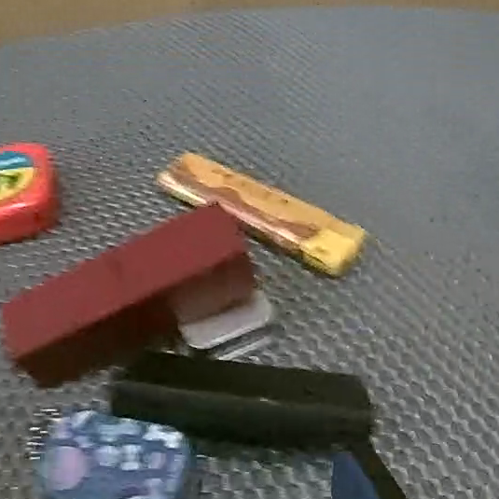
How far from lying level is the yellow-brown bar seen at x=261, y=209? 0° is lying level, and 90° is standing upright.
1°
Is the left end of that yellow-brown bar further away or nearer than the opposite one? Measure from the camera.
further away
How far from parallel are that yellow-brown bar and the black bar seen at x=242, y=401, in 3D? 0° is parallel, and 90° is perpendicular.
30°
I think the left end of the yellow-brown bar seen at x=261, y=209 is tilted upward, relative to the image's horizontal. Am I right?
yes
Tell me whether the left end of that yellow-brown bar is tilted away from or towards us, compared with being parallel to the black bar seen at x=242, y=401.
away
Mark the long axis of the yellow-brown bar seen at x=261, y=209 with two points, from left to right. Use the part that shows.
x=163, y=161 and x=359, y=260
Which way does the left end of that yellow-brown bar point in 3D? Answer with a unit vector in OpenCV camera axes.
(-0.82, -0.44, 0.35)
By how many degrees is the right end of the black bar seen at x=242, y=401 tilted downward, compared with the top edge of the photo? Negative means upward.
7
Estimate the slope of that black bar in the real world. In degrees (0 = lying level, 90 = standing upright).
4°
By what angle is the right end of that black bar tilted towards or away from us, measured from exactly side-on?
3° away
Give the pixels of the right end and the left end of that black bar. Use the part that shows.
x=374, y=417 and x=110, y=382
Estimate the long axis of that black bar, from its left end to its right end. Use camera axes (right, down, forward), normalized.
(0.99, 0.13, 0.02)
